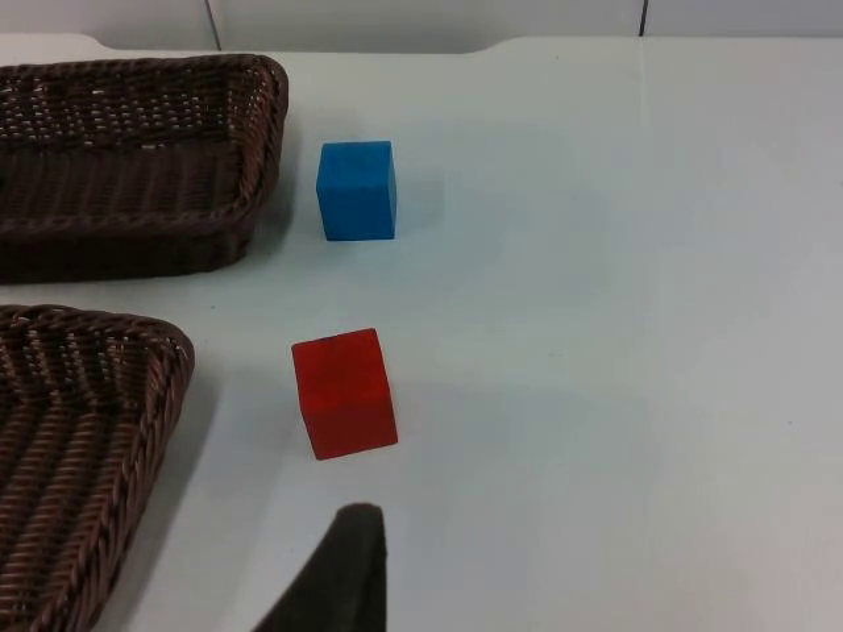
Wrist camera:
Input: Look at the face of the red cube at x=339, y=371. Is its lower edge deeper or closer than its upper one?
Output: Closer
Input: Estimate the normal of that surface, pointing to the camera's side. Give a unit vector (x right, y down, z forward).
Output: [-0.05, -0.65, -0.76]
